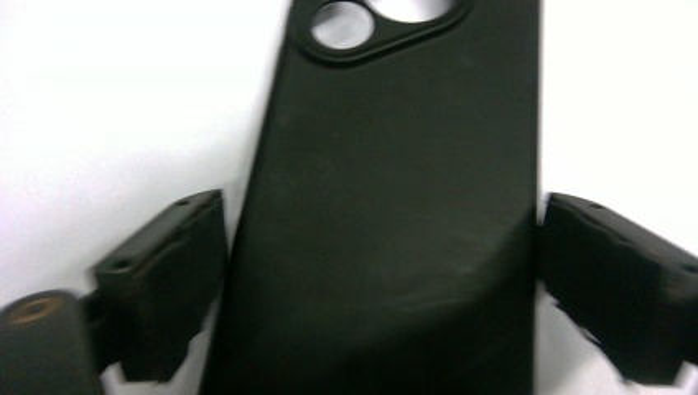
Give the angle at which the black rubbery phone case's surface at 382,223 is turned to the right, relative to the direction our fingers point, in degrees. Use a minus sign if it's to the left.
0
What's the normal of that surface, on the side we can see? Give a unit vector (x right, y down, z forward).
(0.00, -0.18, -0.98)
